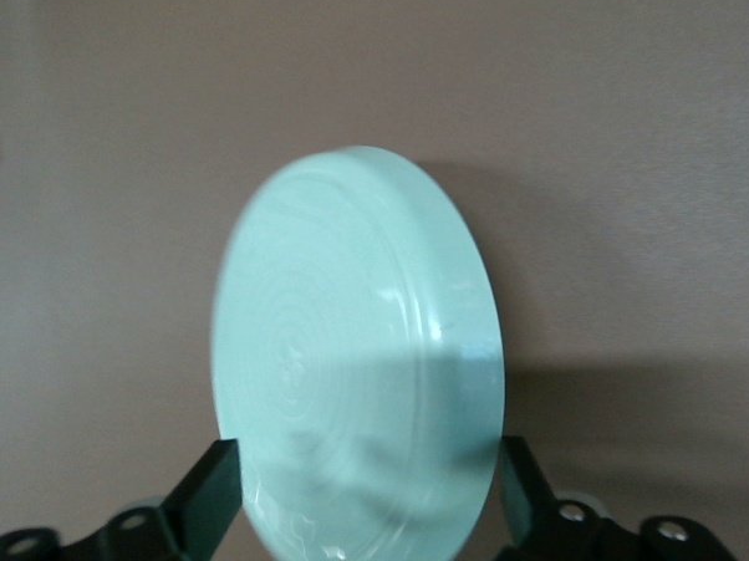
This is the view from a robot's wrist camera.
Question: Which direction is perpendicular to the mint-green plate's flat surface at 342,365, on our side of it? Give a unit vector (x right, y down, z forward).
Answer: [-0.67, 0.01, -0.74]

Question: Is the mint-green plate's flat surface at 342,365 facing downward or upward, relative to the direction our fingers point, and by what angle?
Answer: 7° up

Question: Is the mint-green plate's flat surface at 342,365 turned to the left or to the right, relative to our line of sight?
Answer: Left

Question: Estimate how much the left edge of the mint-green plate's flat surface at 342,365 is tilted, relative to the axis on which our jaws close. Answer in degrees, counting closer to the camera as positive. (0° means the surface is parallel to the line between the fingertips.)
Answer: -39

